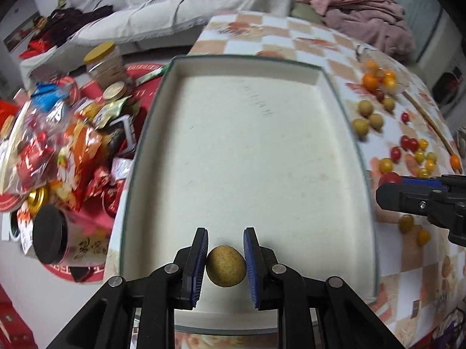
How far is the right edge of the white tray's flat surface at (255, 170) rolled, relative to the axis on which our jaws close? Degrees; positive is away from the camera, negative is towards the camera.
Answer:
-1
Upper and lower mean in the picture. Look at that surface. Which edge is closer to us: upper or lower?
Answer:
the lower edge
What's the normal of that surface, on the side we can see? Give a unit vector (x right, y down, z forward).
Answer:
(0.03, -0.42, -0.91)
